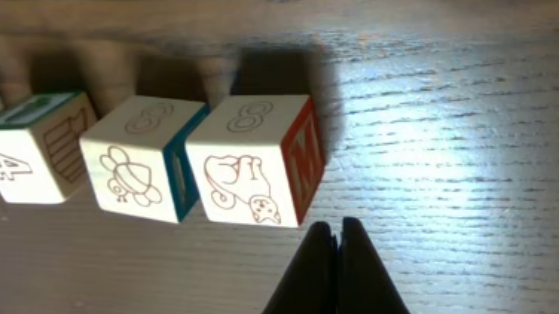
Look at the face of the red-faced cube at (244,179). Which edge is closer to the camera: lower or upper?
upper
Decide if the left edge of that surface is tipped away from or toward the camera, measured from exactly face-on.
away
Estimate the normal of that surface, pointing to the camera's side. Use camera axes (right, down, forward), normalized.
(-0.33, 0.55, -0.77)
